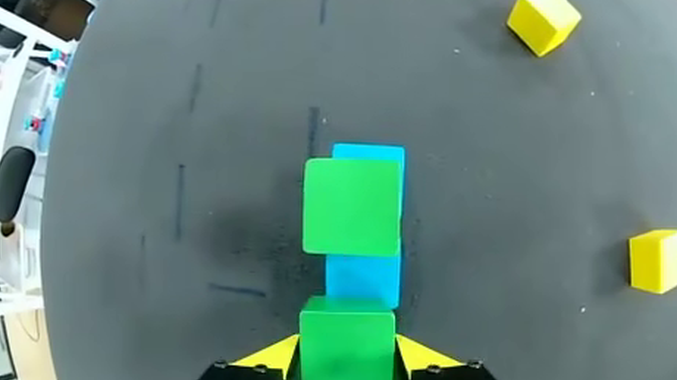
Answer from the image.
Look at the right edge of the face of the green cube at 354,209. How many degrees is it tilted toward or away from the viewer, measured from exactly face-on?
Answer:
5° toward
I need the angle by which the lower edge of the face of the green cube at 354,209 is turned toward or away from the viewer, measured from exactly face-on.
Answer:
4° toward
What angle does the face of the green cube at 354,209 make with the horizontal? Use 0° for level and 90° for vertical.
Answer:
2°
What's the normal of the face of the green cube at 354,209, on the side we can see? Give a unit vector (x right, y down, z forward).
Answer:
(-0.14, -0.12, -0.98)
